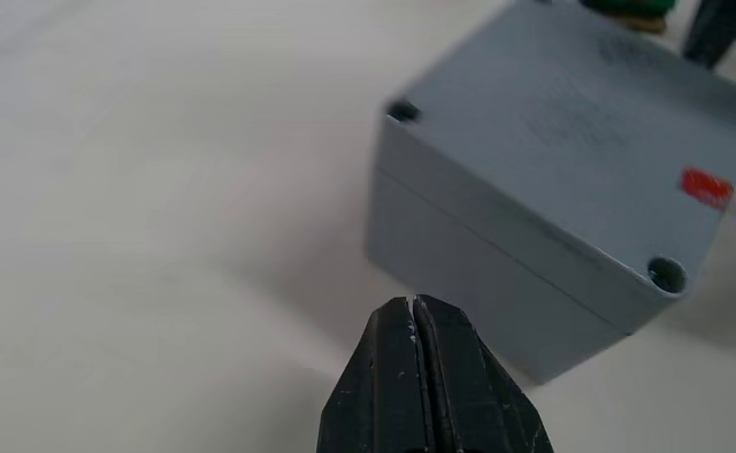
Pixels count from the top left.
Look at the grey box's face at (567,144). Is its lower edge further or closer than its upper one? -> closer
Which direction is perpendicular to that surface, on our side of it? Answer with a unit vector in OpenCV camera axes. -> x=0.11, y=-0.57, z=-0.81
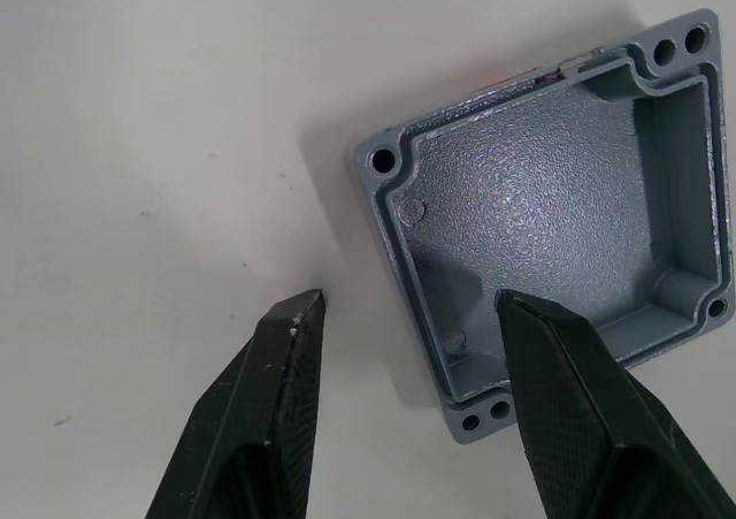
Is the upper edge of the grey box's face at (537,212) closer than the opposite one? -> yes
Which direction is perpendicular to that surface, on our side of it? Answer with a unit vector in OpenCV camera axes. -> x=0.18, y=0.25, z=-0.95
